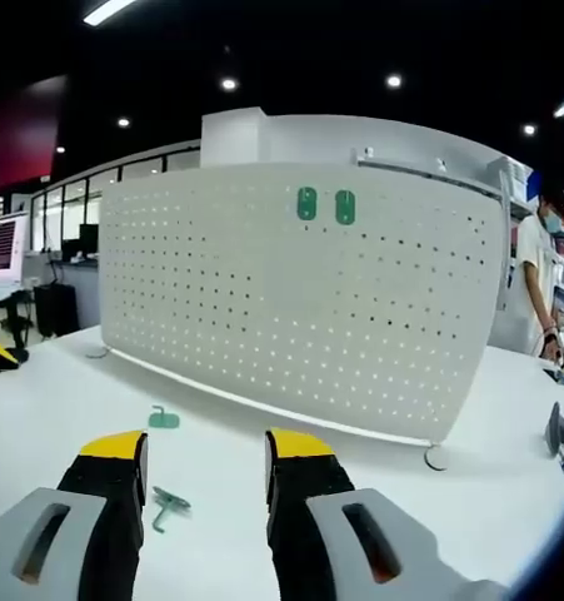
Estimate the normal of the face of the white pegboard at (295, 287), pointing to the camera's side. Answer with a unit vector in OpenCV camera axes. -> (-0.26, 0.18, -0.95)
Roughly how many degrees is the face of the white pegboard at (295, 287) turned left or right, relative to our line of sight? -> 12° left.
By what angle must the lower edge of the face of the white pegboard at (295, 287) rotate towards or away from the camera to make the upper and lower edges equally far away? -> Turn it 8° towards the camera.
